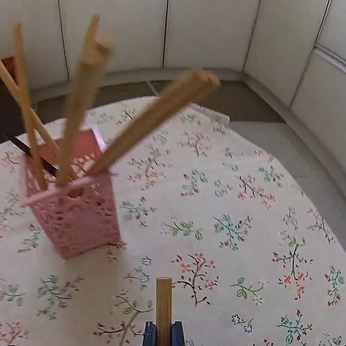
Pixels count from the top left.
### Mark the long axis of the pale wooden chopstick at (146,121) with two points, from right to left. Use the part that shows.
(207,73) and (90,176)

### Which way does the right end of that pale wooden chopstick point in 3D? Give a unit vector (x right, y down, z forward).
(0.62, -0.37, -0.69)

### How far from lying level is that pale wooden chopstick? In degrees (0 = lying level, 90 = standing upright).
52°

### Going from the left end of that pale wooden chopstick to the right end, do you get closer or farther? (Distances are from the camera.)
closer

